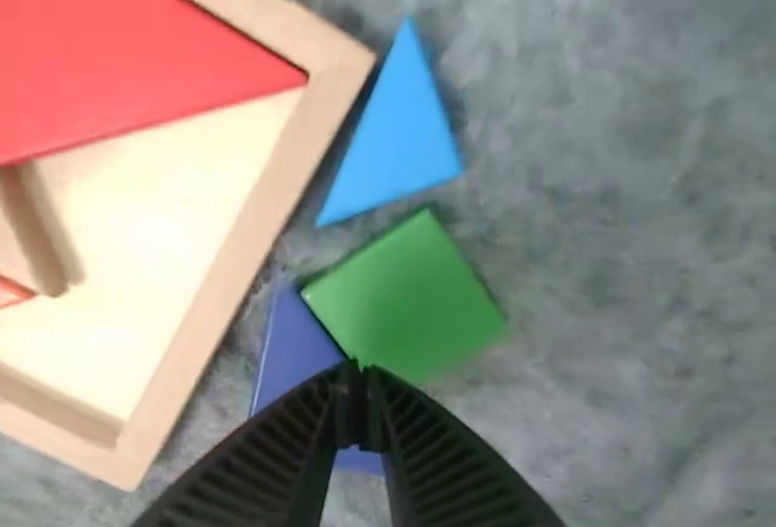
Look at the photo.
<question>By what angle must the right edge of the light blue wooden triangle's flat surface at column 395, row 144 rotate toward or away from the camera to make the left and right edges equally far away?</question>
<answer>turn it 3° away from the camera</answer>
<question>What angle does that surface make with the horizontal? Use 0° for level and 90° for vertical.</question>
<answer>4°</answer>
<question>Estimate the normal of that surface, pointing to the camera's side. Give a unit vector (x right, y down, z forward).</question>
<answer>[-0.07, 0.31, -0.95]</answer>
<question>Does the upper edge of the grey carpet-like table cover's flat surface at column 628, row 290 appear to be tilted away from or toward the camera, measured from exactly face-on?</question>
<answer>toward</answer>
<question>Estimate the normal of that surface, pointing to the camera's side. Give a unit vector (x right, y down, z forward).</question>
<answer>[-0.03, 0.29, -0.96]</answer>
